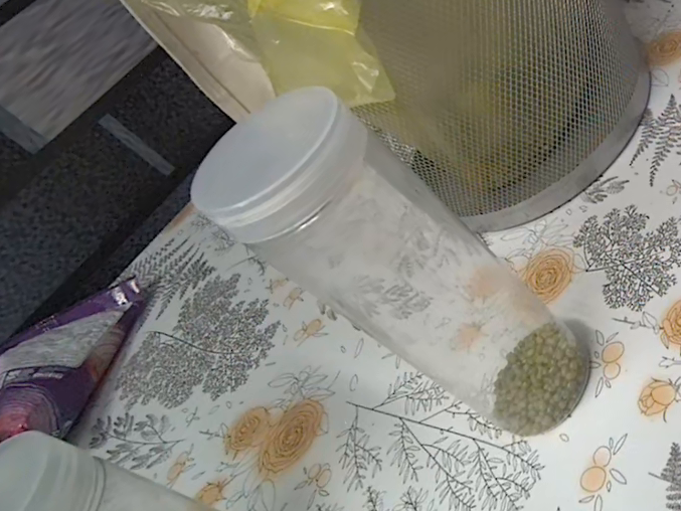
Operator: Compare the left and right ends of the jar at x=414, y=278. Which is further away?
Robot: The right end.
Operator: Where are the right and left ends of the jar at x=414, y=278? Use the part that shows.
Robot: x=571, y=412 and x=234, y=126
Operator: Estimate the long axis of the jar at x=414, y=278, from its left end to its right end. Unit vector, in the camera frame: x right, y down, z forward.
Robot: [0.66, 0.55, 0.51]
